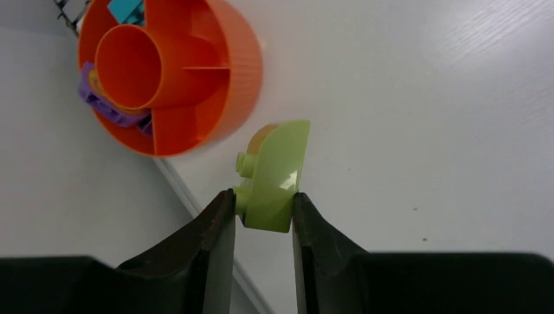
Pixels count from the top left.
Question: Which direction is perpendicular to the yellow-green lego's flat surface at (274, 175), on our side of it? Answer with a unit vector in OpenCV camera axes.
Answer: x=0.17, y=-0.02, z=-0.98

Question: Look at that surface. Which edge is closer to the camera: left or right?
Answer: The left edge

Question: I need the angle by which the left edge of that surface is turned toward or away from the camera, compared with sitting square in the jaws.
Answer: Toward the camera by 10 deg

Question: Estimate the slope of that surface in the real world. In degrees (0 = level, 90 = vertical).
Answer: 31 deg

